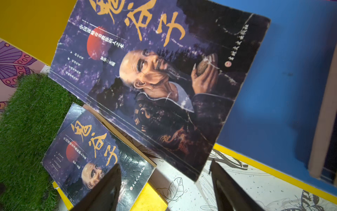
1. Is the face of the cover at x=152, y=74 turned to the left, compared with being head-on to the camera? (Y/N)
Y
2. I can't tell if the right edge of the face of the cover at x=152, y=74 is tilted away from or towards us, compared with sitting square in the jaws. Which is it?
towards
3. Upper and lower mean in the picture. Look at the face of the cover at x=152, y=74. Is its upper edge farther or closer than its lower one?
farther
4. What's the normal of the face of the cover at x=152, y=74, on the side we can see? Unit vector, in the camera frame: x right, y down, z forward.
[-0.22, -0.13, -0.97]
